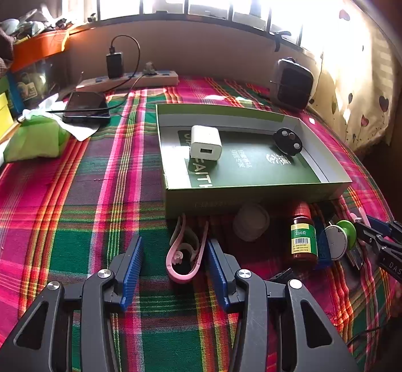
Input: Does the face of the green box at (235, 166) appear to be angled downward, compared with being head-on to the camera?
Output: No.
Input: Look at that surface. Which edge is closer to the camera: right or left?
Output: The left edge.
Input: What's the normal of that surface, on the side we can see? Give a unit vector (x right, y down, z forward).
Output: x=0.17, y=-0.65, z=-0.74
